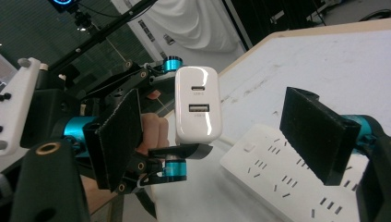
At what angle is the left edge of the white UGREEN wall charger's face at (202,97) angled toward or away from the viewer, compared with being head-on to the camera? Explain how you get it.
Normal (right, down, forward): (0.04, -0.27, -0.96)
Result: 4° toward
